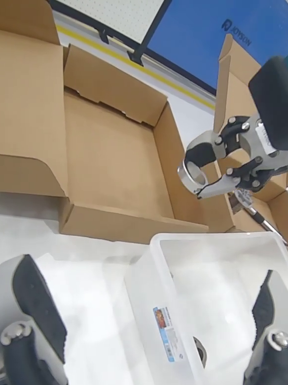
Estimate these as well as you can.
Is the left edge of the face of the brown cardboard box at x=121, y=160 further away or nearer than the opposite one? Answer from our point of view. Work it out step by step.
Normal (right, down, forward): x=0.51, y=-0.59, z=-0.63
Result: nearer
